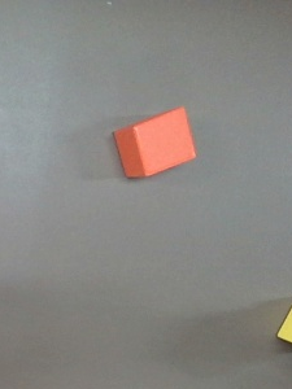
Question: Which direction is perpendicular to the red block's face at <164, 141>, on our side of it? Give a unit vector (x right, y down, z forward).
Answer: x=0.44, y=0.12, z=-0.89

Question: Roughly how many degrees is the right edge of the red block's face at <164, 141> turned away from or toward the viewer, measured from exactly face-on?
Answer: away by 27 degrees

